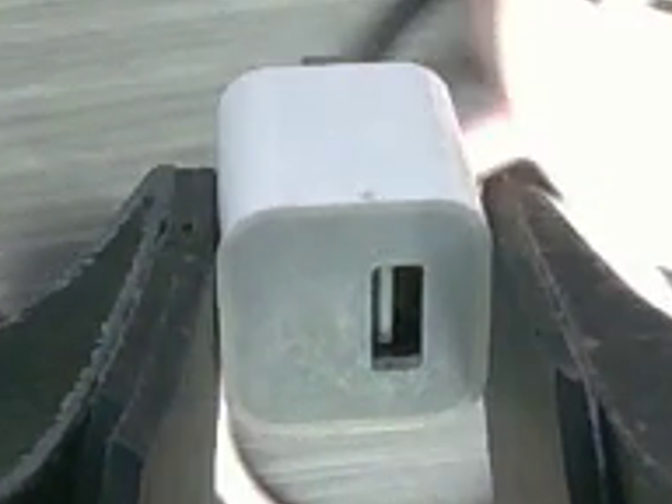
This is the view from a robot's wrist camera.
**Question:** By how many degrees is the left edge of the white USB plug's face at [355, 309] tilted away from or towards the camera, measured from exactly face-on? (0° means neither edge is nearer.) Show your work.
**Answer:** Normal (right, down, forward): (0.06, 0.50, -0.87)
Result: Towards the camera by 5 degrees

